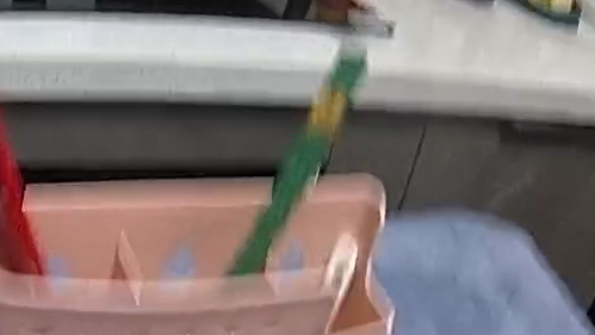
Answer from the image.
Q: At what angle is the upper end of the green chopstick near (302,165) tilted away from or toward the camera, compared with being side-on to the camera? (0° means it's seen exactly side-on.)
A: 3° toward
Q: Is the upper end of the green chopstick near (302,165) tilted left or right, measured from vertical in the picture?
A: right
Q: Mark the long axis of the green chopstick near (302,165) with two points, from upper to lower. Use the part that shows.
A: (360,47) and (239,280)
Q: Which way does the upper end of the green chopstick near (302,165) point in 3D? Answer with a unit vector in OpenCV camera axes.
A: [0.48, -0.88, -0.06]
